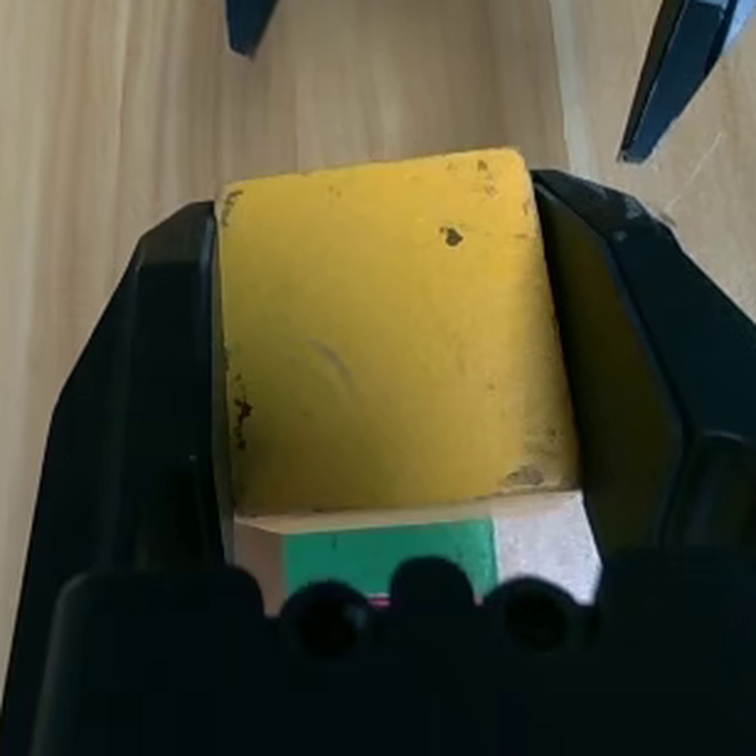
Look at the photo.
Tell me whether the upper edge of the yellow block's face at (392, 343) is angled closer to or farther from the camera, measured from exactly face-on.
farther

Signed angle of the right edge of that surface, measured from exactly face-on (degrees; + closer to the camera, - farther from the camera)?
3

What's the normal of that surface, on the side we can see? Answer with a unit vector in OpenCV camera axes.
[-0.07, -0.16, -0.98]

